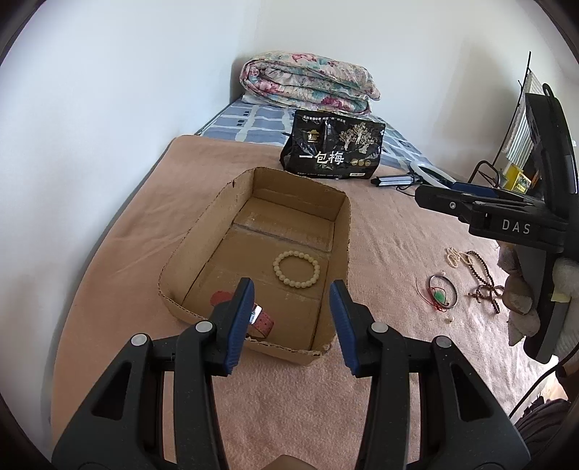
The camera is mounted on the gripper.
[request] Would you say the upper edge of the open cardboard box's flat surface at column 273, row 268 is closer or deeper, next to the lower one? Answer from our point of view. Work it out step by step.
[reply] Normal (right, down, forward): [0.17, -0.69, -0.70]
Result: Deeper.
